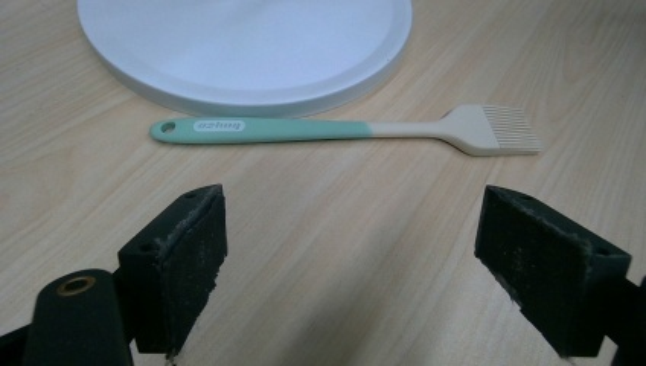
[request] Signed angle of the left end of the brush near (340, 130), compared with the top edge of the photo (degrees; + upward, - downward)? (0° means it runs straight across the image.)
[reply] 0
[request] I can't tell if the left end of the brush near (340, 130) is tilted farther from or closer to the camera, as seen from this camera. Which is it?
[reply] Closer.
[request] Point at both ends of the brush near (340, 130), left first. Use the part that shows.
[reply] (149, 132) and (542, 129)
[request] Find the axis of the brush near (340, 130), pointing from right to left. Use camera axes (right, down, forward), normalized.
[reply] [-0.99, 0.03, -0.13]
